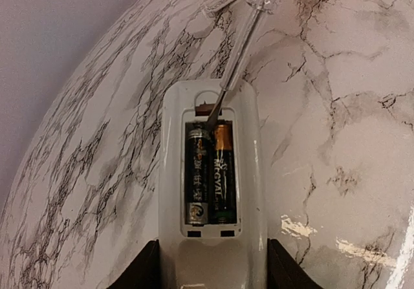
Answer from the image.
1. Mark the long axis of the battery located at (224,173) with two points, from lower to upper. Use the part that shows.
(223,223) and (224,123)
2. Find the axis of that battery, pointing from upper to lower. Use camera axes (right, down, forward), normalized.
(-0.02, 0.97, -0.25)
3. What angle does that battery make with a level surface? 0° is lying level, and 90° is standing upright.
13 degrees
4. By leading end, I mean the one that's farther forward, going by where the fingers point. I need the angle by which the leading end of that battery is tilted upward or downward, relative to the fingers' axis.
Upward by 50 degrees
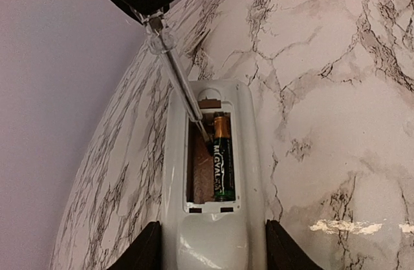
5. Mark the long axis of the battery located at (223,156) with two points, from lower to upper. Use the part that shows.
(225,200) and (220,112)
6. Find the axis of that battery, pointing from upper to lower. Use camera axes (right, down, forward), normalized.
(0.02, 0.89, -0.45)
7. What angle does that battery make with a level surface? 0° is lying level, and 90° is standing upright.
8 degrees
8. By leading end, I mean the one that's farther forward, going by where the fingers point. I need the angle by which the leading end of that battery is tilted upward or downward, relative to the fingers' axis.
Upward by 35 degrees
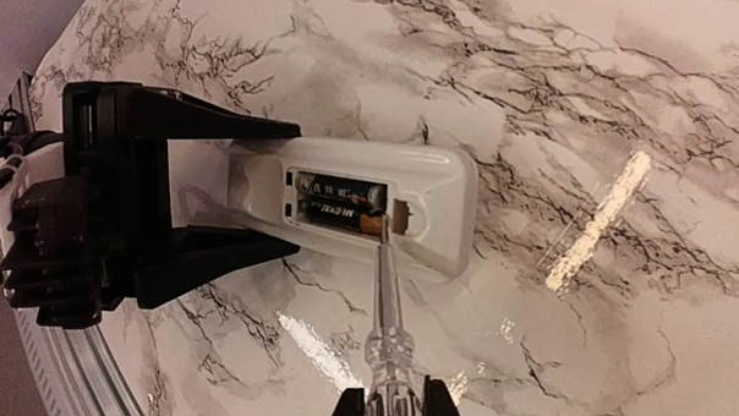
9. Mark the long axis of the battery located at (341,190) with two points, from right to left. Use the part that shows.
(386,200) and (295,180)
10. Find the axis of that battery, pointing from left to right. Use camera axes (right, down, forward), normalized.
(0.80, 0.19, -0.57)
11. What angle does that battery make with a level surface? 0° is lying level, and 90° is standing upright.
10 degrees
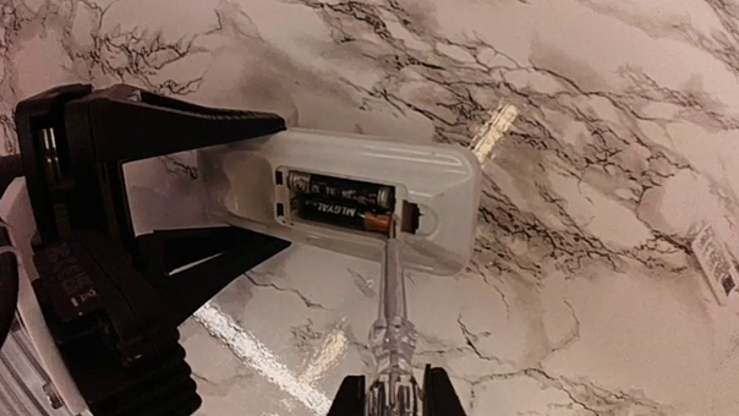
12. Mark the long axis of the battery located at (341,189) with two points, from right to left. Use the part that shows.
(395,199) and (287,179)
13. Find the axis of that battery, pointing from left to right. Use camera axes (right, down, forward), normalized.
(0.92, 0.18, -0.34)
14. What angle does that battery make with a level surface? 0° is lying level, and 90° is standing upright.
15 degrees
